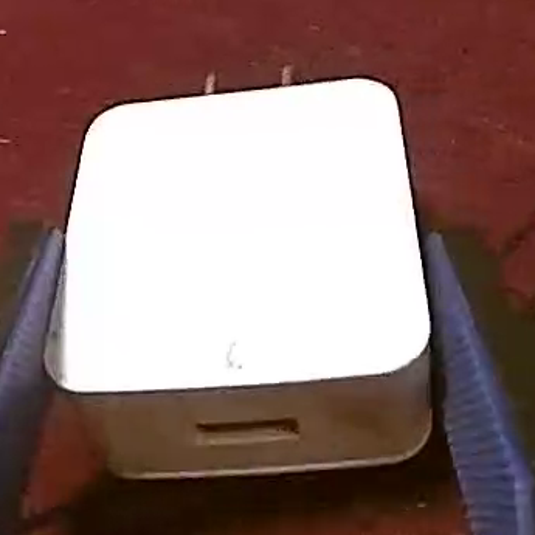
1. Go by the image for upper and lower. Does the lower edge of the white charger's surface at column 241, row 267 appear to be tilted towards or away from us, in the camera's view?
towards
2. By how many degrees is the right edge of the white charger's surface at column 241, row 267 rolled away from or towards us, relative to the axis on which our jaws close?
towards by 9 deg
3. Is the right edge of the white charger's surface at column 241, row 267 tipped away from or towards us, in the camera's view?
towards
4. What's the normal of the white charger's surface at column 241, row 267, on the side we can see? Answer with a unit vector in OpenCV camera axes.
x=-0.13, y=-0.52, z=-0.84
